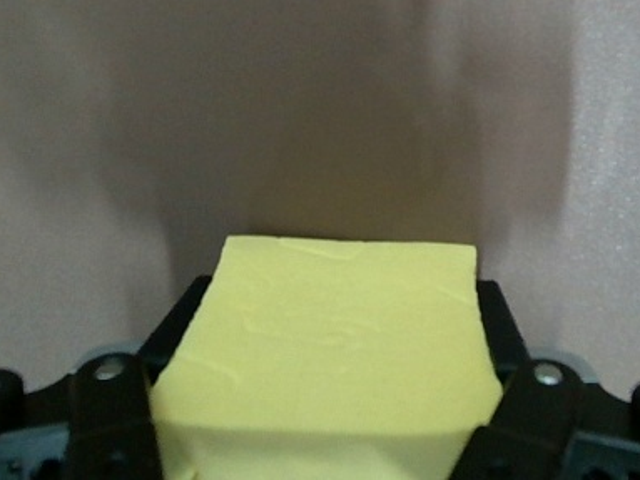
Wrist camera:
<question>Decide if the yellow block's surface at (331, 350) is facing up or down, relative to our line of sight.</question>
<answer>up</answer>
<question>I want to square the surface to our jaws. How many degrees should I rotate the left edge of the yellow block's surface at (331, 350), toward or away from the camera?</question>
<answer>turn it away from the camera by 3 degrees</answer>
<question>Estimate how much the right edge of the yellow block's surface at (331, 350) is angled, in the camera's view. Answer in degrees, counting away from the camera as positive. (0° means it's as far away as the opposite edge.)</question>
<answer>-1</answer>
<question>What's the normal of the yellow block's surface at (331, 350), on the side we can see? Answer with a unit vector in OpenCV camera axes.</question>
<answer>[-0.01, -0.84, -0.54]</answer>
